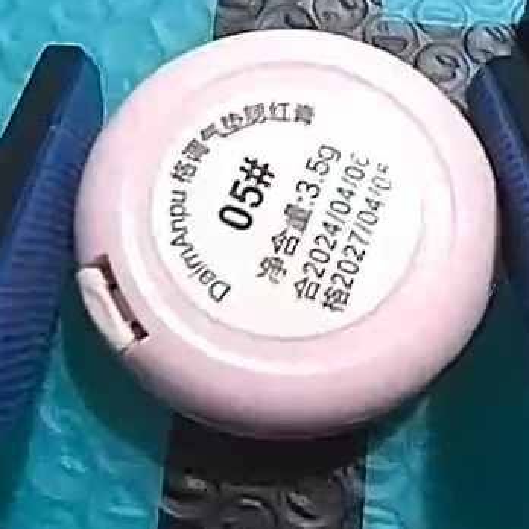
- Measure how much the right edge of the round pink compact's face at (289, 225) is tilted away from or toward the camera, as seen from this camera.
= Away by 3°
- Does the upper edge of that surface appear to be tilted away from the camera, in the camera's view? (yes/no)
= Yes
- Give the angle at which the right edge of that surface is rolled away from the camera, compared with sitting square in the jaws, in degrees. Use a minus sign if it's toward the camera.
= 1
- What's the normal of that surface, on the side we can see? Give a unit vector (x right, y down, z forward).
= x=0.03, y=-0.21, z=-0.98
